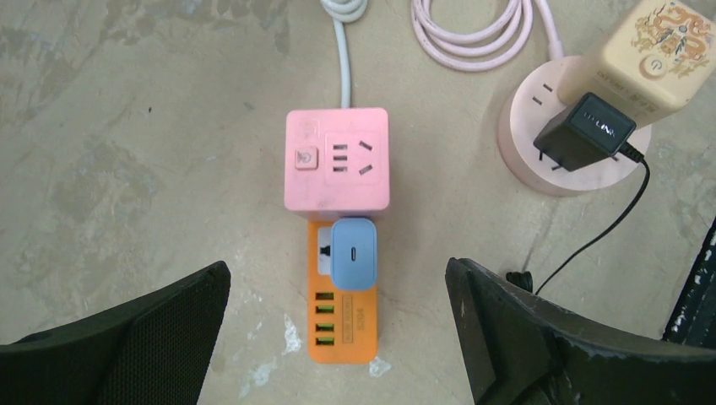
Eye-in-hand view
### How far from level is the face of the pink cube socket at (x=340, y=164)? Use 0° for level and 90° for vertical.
1°

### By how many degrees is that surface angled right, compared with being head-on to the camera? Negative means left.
-7

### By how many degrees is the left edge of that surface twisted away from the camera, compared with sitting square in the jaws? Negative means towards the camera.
4

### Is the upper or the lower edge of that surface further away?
the upper edge

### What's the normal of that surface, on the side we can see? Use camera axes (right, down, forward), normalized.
[-0.07, -0.12, -0.99]

